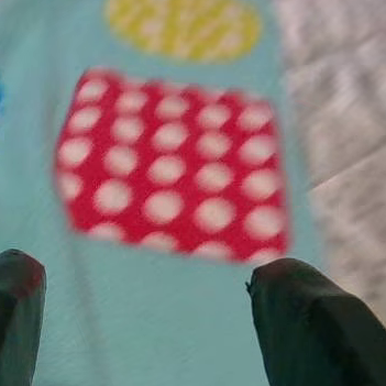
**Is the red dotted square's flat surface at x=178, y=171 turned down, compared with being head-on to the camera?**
No.

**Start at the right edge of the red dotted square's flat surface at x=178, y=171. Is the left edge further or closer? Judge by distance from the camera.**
Closer.

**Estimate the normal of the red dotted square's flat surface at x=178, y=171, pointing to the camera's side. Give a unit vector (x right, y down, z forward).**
(0.27, -0.68, -0.68)

